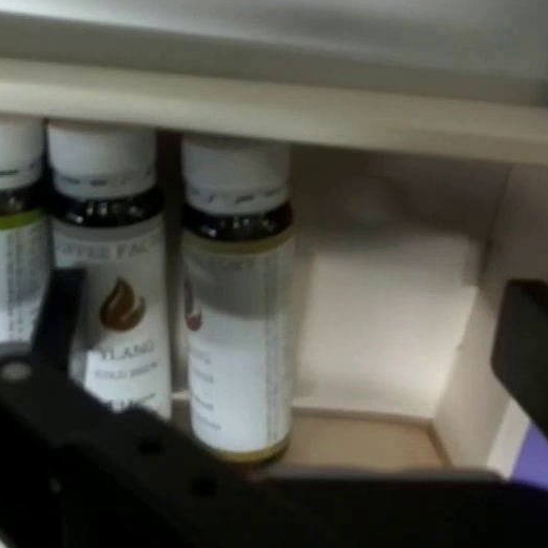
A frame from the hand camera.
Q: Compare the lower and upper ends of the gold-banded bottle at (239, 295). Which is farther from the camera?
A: the lower end
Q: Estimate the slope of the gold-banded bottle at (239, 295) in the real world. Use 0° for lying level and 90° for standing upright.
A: 2 deg
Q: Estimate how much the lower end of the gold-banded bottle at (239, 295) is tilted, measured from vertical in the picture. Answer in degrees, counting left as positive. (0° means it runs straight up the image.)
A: -1
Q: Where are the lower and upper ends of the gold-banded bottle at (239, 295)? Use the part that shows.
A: (242, 466) and (236, 132)
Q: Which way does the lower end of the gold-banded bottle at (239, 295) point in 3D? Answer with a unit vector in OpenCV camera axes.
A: (0.00, 0.91, 0.42)
